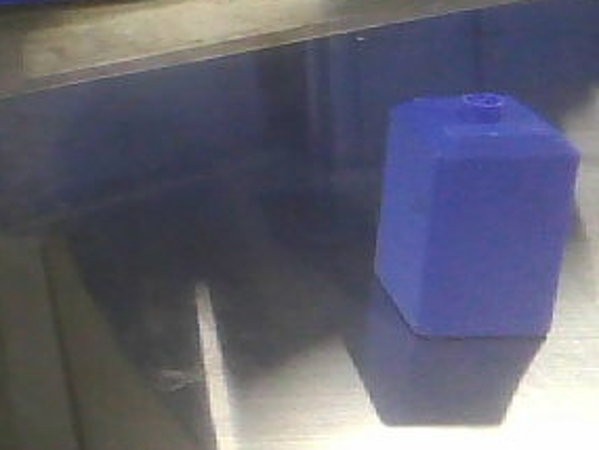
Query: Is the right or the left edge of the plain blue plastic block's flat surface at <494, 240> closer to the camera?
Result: The left edge
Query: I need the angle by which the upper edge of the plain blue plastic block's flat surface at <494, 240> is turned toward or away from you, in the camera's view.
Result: 30 deg toward me
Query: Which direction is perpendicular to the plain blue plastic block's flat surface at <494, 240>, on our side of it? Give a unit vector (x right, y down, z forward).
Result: x=0.25, y=0.46, z=-0.85
